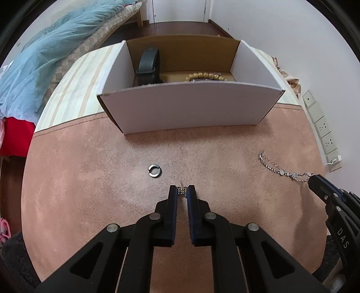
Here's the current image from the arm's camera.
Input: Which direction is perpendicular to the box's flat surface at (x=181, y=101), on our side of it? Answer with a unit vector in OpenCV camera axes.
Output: (0.11, 0.91, -0.39)
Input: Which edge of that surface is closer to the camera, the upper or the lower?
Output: Upper.
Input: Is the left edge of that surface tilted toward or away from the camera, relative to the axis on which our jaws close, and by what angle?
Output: 7° toward.
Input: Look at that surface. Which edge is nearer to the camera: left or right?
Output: Left.
